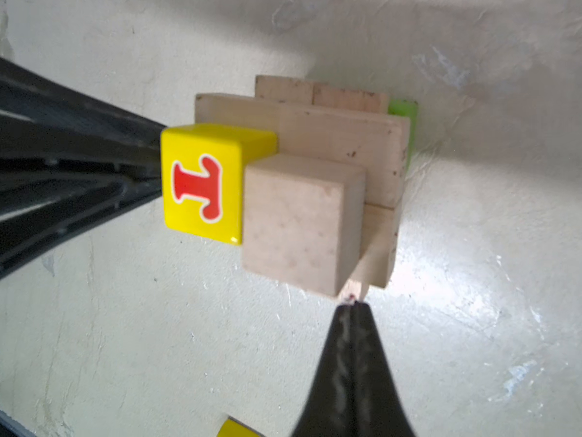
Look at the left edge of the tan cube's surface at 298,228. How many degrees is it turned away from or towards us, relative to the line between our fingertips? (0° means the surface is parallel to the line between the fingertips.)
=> 18° away from us
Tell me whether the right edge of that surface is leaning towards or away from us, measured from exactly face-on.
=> Towards us
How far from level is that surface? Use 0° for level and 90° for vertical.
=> 2°
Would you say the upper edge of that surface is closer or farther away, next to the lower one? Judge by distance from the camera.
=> Closer
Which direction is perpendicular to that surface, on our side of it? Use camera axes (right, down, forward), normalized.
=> (-0.47, 0.34, -0.82)
